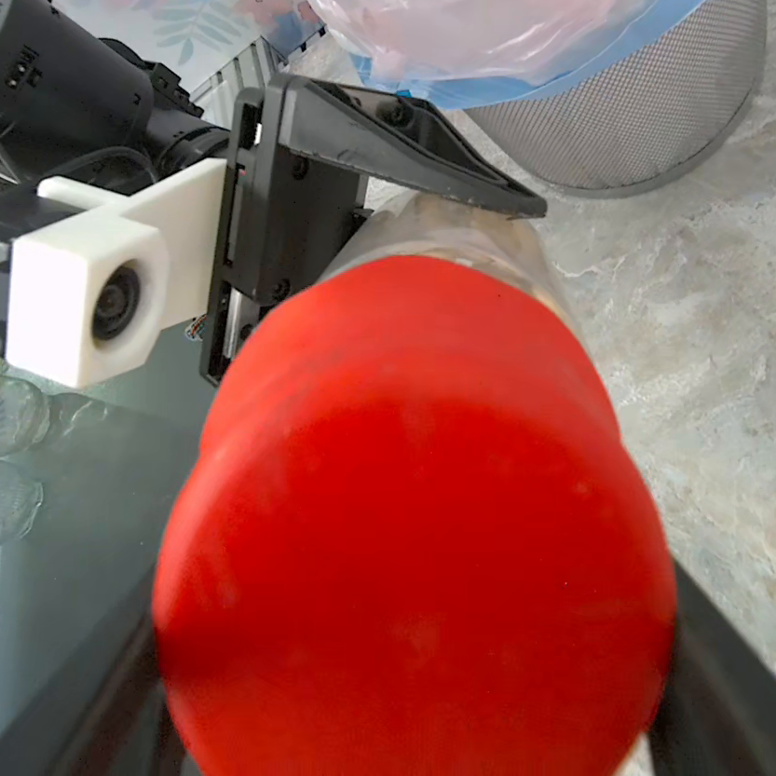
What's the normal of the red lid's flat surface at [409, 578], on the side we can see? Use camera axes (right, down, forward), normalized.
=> [-0.05, 0.39, -0.92]
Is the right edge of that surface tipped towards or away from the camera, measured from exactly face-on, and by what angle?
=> 1 degree towards
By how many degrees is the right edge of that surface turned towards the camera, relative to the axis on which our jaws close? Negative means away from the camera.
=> -1
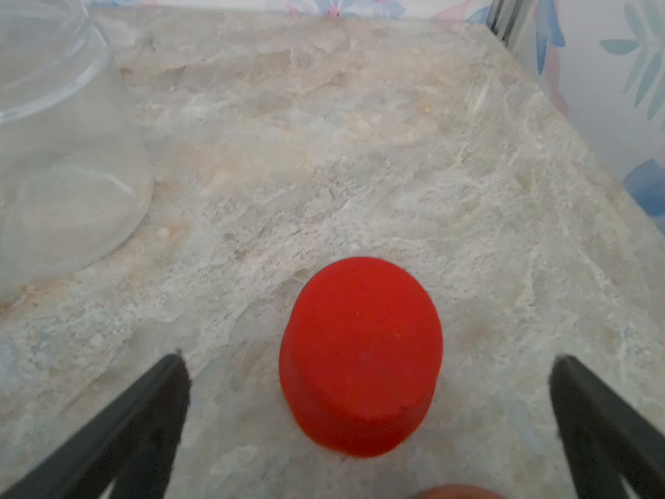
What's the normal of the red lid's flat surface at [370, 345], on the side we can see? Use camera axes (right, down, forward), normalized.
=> [0.05, -0.55, -0.84]
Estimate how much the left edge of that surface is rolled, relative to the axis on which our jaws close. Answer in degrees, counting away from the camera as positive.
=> -7
